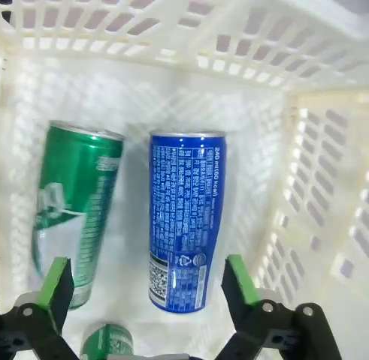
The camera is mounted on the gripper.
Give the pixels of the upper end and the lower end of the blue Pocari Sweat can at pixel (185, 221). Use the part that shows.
(193, 130) and (172, 312)
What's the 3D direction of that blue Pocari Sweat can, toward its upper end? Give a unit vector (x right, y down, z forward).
(0.09, -0.98, -0.17)
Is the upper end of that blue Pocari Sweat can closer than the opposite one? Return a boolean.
True
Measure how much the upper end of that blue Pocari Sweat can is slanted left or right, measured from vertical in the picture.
Right by 7 degrees.
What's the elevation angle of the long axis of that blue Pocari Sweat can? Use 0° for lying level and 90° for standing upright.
3 degrees.
